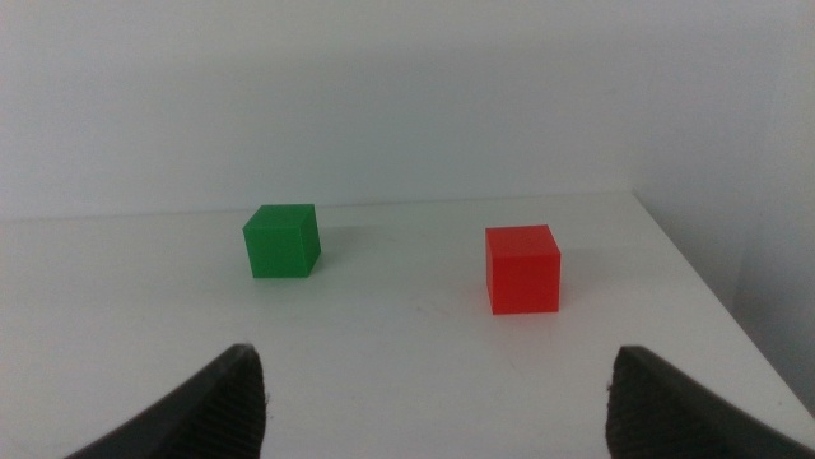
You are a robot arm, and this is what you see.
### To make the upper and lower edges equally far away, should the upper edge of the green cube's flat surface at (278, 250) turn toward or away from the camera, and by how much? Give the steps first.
Normal (right, down, forward): [-0.08, 0.50, -0.86]
Result: turn it 33 degrees away from the camera

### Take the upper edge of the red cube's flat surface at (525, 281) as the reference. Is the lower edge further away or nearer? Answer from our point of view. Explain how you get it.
Normal (right, down, forward): [-0.01, 0.55, -0.84]
Result: further away

